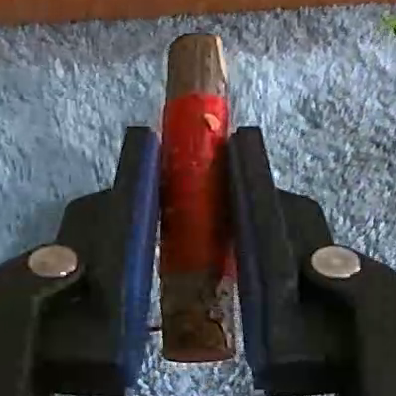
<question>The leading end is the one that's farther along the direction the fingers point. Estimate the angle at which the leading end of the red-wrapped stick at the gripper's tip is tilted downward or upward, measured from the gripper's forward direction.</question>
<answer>Up by 33 degrees</answer>
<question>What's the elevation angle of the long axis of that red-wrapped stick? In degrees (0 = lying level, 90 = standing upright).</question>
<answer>2 degrees</answer>
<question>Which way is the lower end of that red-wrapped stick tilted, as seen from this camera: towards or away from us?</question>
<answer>Towards</answer>
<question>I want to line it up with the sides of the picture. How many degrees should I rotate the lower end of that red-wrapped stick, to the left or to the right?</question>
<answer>Turn it left by 1 degree</answer>
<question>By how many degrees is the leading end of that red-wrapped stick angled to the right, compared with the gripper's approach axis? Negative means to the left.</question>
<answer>0</answer>
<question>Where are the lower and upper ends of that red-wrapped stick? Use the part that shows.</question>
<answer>(198, 361) and (194, 34)</answer>
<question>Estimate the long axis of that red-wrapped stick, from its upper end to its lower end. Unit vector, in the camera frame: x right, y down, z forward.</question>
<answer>x=0.01, y=0.93, z=-0.38</answer>
